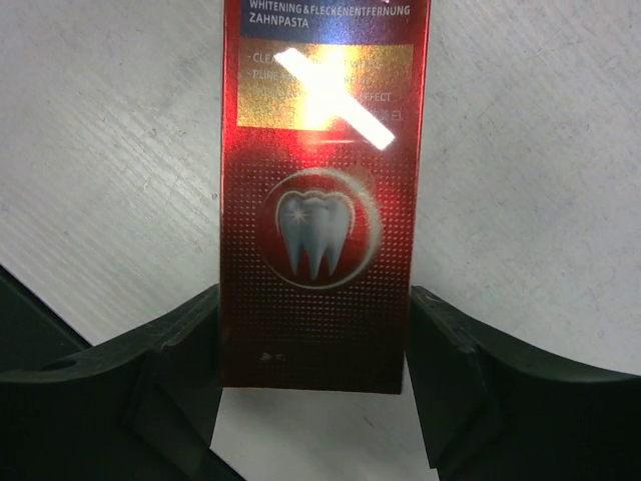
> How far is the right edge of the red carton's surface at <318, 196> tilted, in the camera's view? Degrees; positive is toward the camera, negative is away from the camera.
0
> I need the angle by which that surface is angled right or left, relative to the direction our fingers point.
0 deg
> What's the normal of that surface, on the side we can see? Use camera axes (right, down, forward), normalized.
x=0.01, y=0.10, z=-1.00
